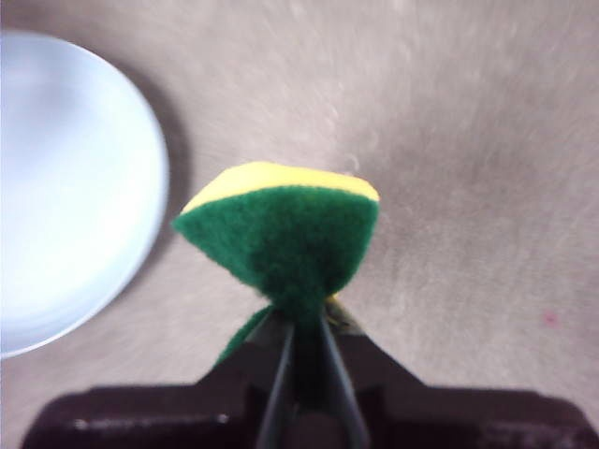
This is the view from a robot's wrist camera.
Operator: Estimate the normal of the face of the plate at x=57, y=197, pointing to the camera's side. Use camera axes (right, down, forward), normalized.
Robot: x=-0.02, y=-0.15, z=-0.99
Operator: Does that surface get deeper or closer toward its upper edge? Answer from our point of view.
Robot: Deeper.
